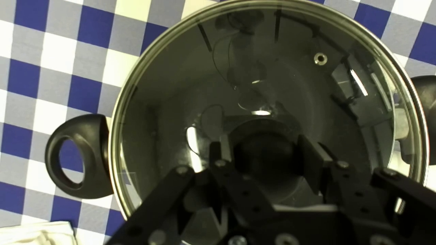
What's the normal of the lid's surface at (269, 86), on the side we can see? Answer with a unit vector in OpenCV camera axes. [-0.10, 0.06, -0.99]
